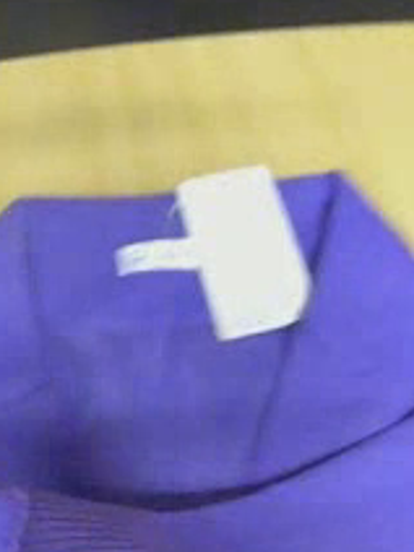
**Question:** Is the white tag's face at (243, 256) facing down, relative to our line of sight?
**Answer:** No.

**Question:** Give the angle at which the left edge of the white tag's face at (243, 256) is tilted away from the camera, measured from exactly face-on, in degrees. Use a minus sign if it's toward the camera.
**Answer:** -4

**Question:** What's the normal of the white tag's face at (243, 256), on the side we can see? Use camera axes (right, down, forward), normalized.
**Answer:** (0.03, -0.41, -0.91)

